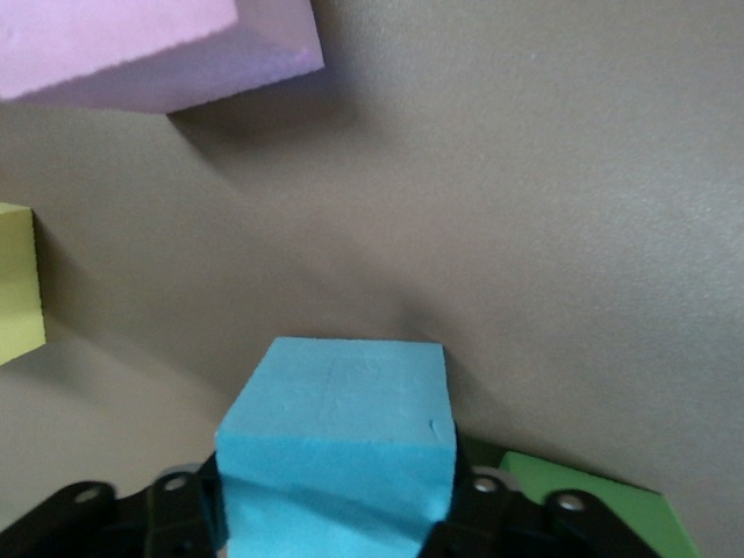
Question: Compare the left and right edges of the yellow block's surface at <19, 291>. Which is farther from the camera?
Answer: right

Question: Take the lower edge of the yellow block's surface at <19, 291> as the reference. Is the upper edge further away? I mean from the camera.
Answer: no

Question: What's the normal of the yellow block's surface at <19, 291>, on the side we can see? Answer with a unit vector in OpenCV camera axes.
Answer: [0.97, 0.19, -0.14]

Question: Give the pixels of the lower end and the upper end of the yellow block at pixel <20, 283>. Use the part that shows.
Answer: <24, 361> and <16, 204>

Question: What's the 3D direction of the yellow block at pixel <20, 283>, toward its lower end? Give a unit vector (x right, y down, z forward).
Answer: [-0.15, 0.96, 0.24]

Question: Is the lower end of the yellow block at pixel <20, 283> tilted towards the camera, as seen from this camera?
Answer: no

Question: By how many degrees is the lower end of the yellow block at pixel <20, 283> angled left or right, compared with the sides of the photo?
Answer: right by 3 degrees

